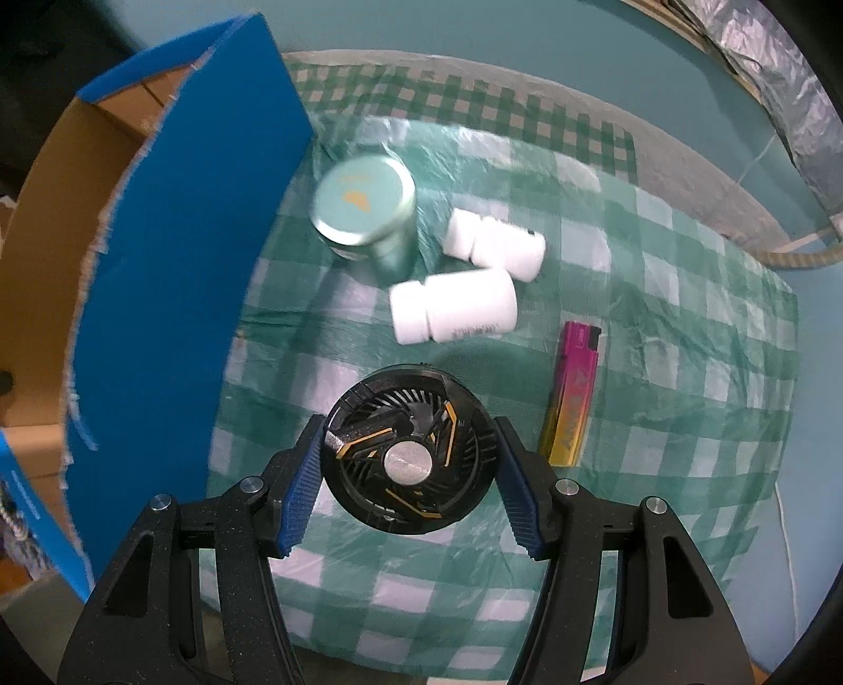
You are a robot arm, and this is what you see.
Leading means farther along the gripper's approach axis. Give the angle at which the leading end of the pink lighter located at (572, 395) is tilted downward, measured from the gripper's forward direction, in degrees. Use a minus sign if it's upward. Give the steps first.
Ends: upper (583, 322); lower (555, 466)
Axis, lower to upper (right, down, forward): x=0.19, y=-0.98, z=0.06
Fingers: x=-0.04, y=-0.26, z=0.96
Result: -72
